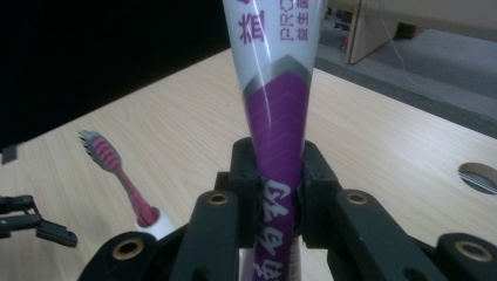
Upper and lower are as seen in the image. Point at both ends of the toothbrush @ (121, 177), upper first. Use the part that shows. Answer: (86, 128) and (153, 223)
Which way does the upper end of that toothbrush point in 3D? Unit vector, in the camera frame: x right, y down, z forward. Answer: [-0.08, -0.71, -0.70]
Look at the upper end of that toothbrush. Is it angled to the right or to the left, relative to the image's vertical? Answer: Left
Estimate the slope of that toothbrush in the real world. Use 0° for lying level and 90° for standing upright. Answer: 89°
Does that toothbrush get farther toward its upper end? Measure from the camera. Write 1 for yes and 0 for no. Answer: 0
